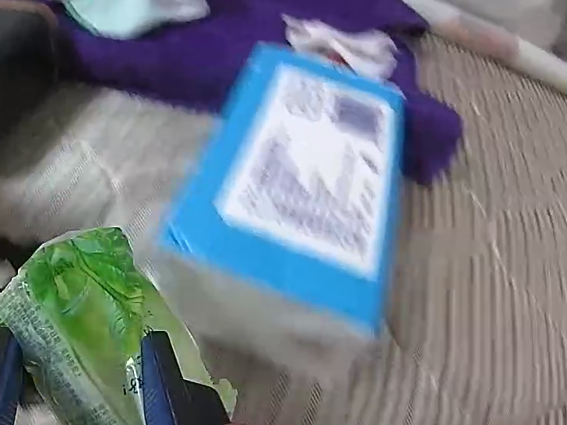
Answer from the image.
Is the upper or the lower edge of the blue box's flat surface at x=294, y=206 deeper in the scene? the upper edge
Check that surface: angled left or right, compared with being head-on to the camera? right
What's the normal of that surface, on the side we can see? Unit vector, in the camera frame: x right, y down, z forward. [0.22, -0.63, -0.75]
